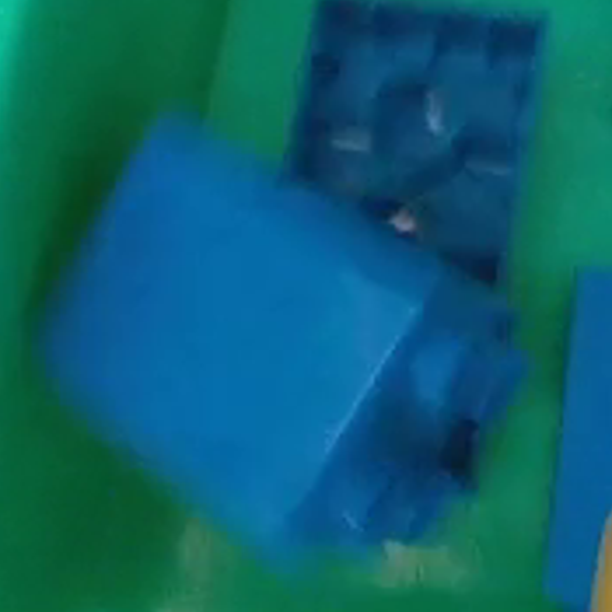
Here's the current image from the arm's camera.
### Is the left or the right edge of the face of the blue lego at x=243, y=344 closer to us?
right

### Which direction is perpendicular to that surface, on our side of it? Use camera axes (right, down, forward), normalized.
(-0.18, -0.11, -0.98)

